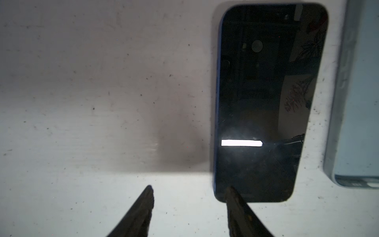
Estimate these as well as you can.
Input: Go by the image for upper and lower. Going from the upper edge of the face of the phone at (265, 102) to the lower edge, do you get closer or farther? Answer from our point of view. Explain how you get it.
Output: Normal (right, down, forward): (-0.04, 0.27, -0.96)
Result: farther
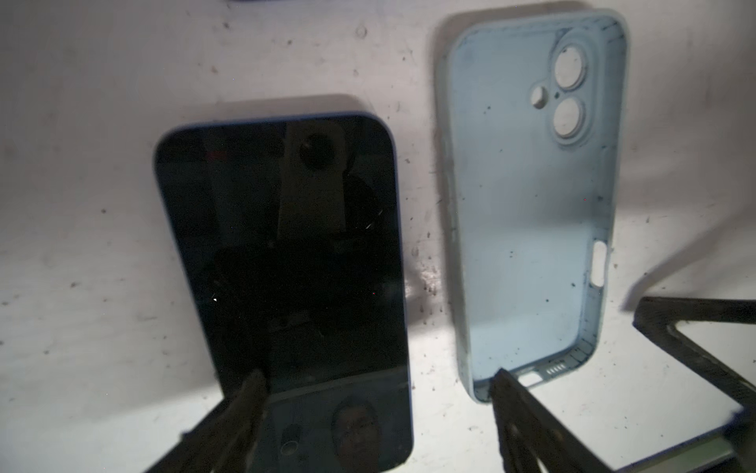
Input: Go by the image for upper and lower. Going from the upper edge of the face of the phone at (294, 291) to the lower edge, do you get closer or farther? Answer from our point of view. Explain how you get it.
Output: Normal (right, down, forward): (0.20, 0.29, -0.94)
Result: farther
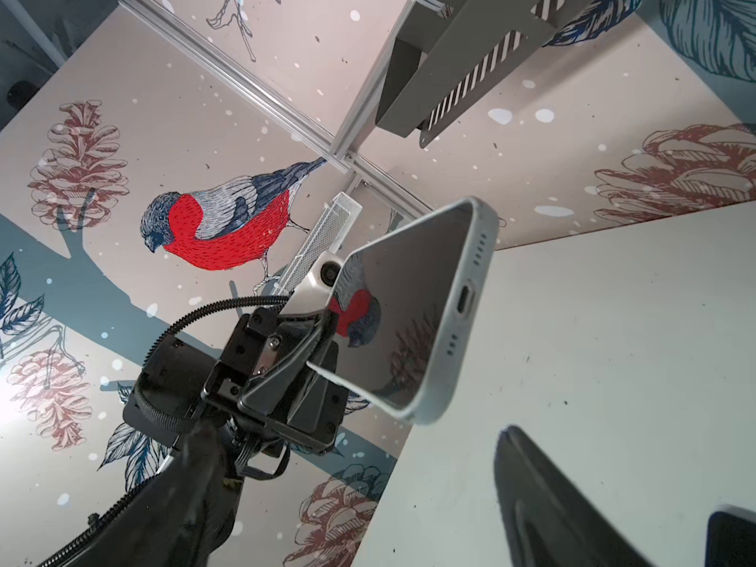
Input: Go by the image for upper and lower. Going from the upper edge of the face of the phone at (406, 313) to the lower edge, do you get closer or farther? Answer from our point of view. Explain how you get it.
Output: Normal (right, down, forward): (-0.86, -0.39, -0.32)
Result: closer
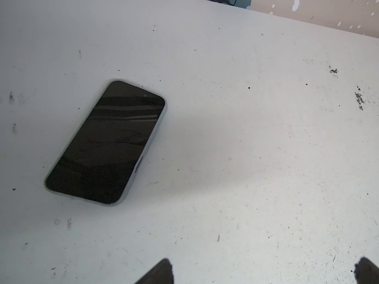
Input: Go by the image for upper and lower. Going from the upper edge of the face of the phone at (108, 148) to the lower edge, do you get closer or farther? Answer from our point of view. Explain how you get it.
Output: Normal (right, down, forward): (0.02, -0.40, -0.92)
Result: closer
